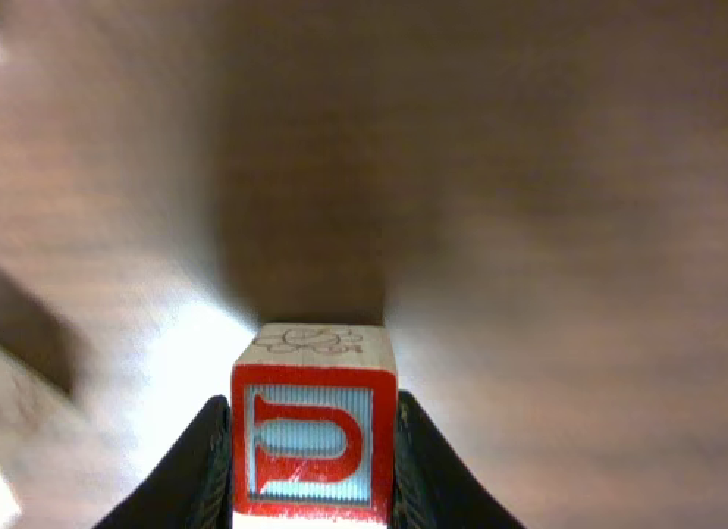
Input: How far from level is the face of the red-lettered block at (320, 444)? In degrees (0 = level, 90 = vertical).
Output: 13 deg
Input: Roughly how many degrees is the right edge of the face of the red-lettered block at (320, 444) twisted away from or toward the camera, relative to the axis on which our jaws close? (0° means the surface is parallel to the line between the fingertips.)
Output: 3 deg toward
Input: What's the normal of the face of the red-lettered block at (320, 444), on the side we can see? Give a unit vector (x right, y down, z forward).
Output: (0.06, 0.04, -1.00)
